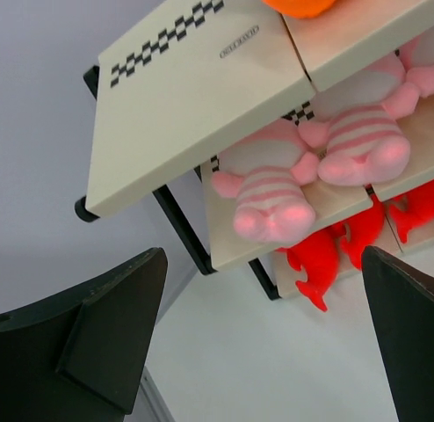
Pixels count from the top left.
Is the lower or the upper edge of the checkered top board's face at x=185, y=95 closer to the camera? the lower edge
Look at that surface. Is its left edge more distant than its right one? yes
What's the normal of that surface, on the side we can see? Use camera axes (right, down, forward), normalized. (-0.59, -0.39, -0.71)
